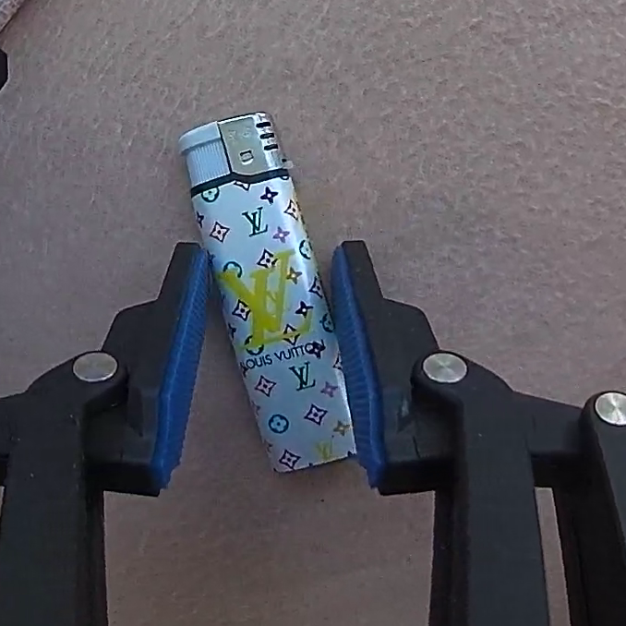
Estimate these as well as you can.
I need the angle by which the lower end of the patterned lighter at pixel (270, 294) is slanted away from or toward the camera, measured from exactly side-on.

0 deg.

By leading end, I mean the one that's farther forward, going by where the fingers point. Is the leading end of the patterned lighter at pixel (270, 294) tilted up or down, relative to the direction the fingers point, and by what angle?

Up by 57 deg.

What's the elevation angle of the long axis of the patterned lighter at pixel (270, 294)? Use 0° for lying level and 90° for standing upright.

1 deg.

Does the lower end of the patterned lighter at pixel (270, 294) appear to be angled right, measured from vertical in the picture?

Yes.

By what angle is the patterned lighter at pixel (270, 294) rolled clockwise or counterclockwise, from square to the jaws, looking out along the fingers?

Counterclockwise by 17 deg.

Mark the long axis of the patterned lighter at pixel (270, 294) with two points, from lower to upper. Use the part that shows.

(315, 467) and (226, 118)

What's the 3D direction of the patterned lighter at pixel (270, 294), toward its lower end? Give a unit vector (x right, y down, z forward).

(0.25, 0.97, 0.06)

